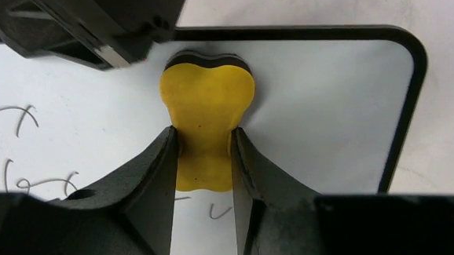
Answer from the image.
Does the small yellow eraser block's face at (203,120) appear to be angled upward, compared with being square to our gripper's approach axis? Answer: Yes
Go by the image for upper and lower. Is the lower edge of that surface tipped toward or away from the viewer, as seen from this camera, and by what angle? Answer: Away by 28°
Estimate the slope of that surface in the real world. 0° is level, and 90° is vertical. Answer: 33°
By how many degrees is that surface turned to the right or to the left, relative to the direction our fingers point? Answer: Left by 2°
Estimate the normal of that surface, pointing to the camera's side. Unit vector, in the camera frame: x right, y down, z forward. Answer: (-0.02, 0.48, -0.88)
